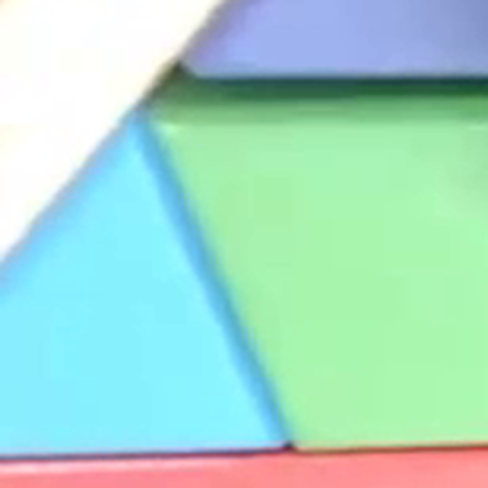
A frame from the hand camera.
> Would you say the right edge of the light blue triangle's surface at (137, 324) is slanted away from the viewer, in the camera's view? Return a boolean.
false
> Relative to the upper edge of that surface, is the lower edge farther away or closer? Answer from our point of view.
farther away
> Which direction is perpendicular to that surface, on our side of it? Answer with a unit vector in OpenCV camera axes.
[-0.28, 0.71, -0.65]
